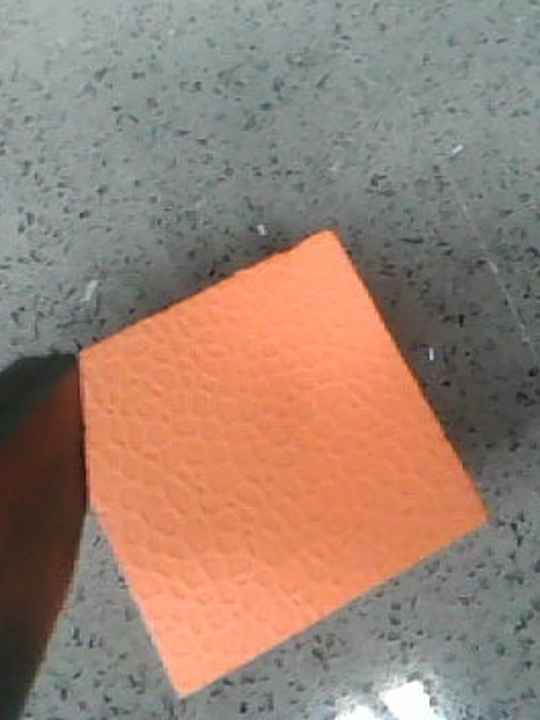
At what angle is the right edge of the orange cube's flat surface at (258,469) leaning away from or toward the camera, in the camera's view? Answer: 0°
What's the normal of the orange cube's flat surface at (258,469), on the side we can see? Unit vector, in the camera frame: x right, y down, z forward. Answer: x=0.01, y=-0.12, z=-0.99
